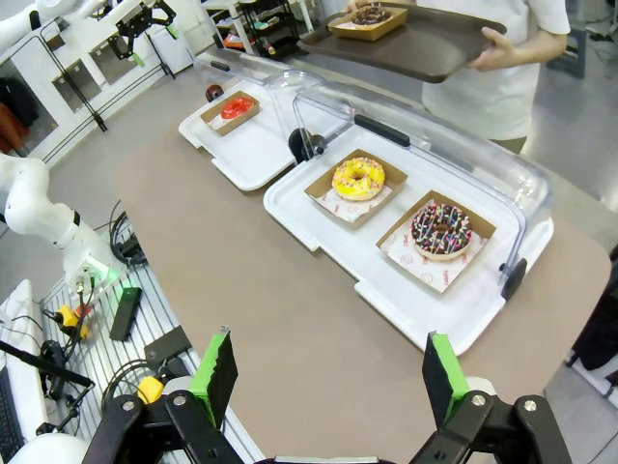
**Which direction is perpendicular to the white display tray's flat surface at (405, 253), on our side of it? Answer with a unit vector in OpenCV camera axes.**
[-0.27, -0.58, -0.77]

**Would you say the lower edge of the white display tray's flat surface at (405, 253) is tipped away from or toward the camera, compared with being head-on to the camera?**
toward the camera

